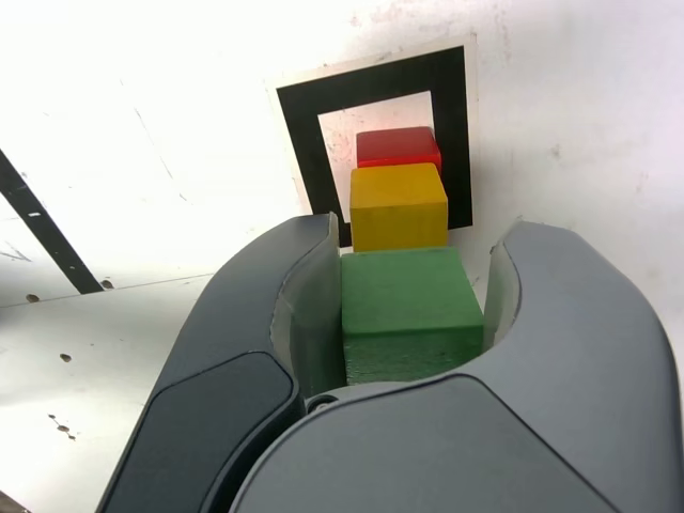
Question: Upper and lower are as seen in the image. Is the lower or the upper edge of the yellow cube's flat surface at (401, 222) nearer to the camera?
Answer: upper

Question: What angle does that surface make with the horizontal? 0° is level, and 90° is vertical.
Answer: 8°

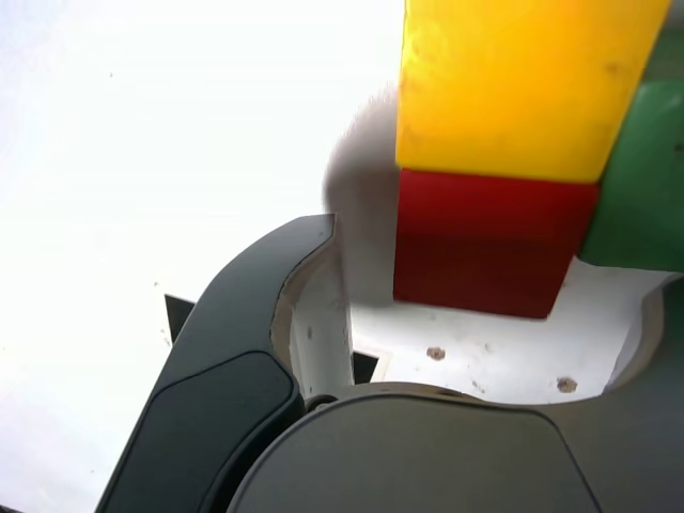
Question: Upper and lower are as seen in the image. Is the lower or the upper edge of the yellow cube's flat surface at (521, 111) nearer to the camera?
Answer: upper

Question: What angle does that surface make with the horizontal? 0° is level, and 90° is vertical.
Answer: 1°

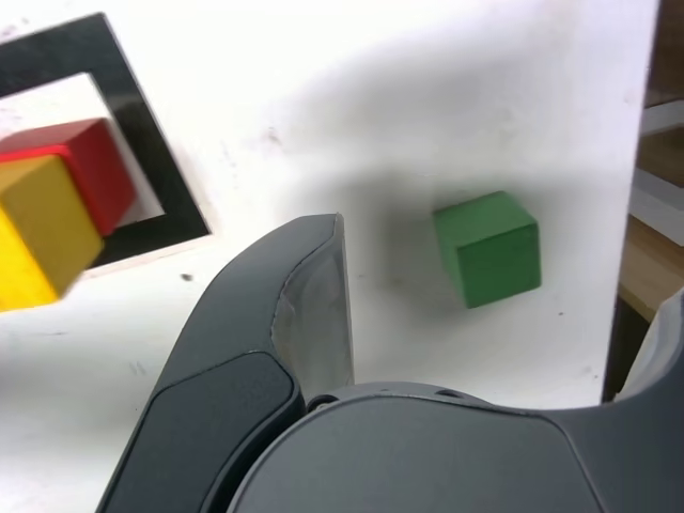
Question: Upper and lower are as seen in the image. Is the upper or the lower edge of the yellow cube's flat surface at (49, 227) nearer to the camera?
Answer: lower

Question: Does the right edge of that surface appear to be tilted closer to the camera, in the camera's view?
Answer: no

